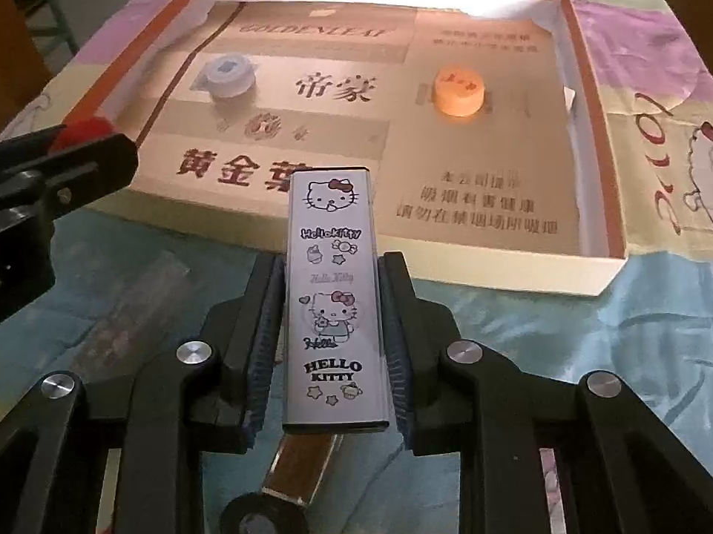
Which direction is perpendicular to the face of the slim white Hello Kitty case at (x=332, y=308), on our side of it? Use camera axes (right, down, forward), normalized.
[0.01, -0.50, -0.86]

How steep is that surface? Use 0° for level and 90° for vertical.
4°.

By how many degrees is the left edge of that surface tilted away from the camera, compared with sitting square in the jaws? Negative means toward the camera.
2

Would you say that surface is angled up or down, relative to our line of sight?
Up.

